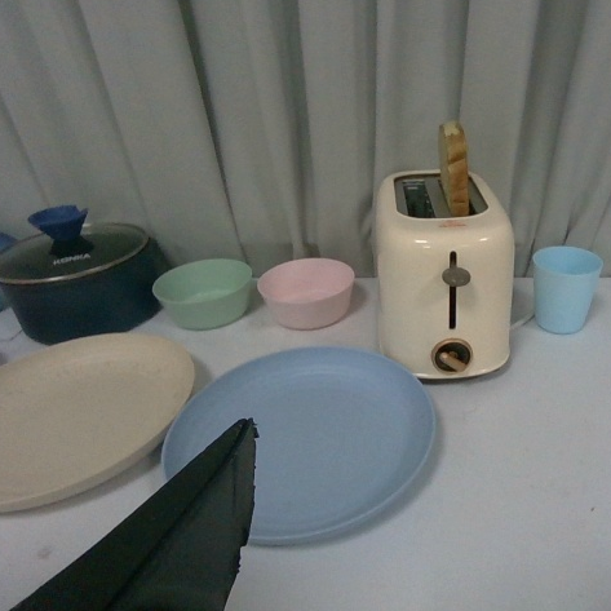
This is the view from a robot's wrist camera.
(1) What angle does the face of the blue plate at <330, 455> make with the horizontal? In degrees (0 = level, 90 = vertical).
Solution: 2 degrees
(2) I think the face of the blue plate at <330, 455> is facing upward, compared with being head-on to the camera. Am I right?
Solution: yes
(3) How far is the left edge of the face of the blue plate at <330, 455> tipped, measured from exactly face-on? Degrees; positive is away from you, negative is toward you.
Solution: 10
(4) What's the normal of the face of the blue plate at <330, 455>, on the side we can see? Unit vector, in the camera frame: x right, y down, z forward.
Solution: x=-0.13, y=-0.86, z=-0.49
